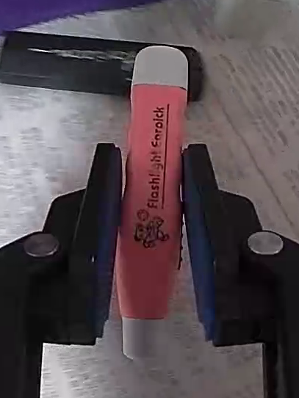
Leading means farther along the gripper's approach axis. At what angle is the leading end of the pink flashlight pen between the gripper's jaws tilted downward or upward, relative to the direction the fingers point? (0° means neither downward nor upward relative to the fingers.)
Upward by 45 degrees
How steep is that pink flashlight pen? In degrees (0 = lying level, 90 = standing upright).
5 degrees
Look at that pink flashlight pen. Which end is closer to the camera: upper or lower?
The lower end
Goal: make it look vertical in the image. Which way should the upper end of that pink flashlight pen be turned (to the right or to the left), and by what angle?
Turn it to the left by 3 degrees
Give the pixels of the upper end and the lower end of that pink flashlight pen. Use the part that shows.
[159, 45] and [142, 358]
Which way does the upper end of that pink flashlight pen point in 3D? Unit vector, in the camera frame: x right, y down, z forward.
[0.06, -0.98, 0.17]
